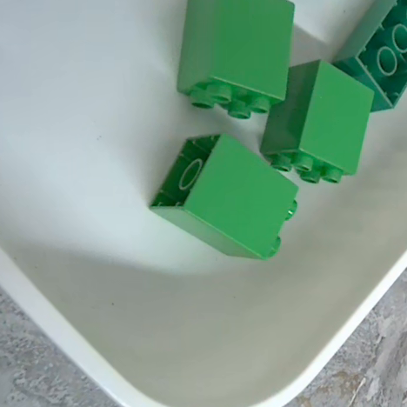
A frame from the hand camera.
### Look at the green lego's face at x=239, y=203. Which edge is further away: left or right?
Right.

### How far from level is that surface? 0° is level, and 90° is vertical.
1 degree.

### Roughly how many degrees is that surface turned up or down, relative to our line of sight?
0 degrees.

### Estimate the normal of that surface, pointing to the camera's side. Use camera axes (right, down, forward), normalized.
[0.41, 0.00, -0.91]

